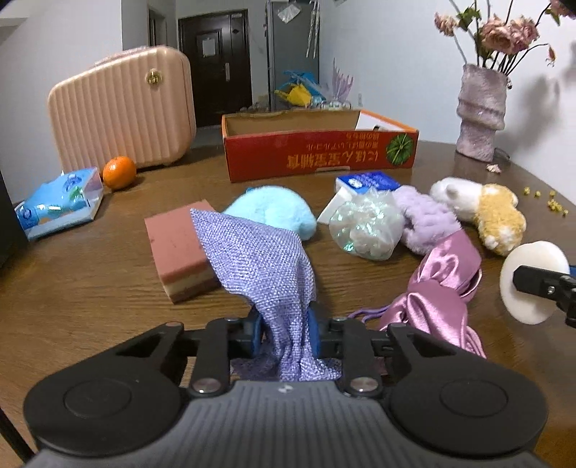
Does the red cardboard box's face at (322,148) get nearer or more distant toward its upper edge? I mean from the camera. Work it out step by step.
Normal (right, down, forward): [0.23, 0.58, -0.78]
Result: nearer
